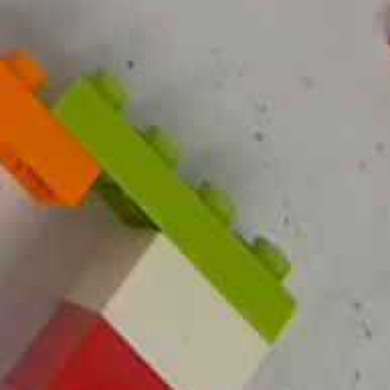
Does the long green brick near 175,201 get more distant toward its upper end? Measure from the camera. No.
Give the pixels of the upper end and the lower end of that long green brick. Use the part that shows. 65,90 and 291,318
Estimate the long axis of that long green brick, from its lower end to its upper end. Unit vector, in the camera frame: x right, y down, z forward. [-0.71, -0.64, -0.29]
